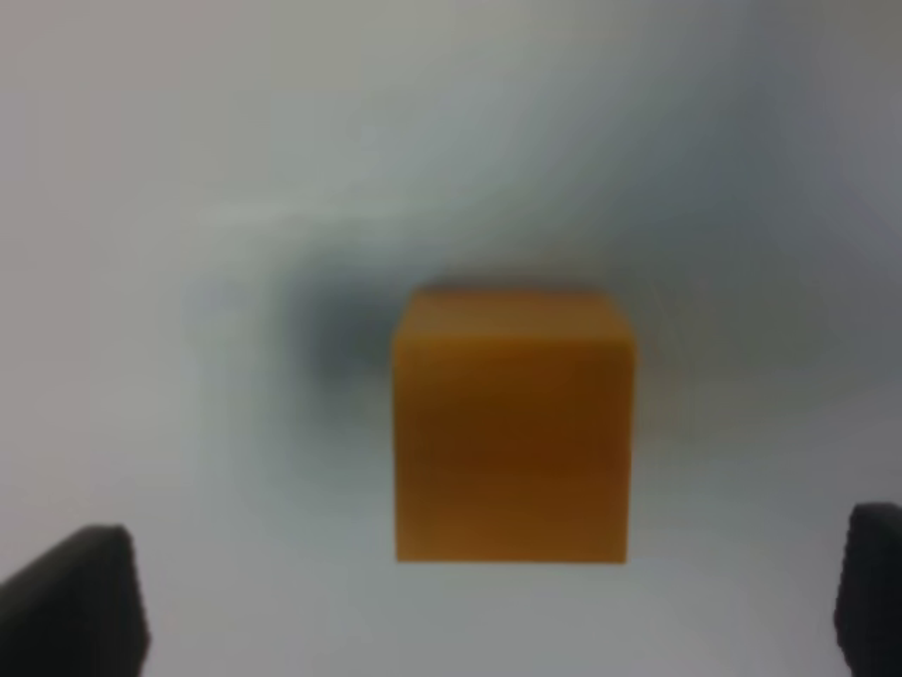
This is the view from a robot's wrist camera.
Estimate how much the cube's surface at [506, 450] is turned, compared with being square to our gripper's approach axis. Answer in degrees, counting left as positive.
4
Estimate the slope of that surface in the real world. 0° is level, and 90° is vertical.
1°.
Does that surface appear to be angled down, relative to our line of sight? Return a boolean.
True
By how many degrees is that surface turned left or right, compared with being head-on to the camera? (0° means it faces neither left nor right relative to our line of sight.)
0°.
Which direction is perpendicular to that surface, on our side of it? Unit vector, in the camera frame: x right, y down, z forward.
[-0.07, 0.15, -0.99]
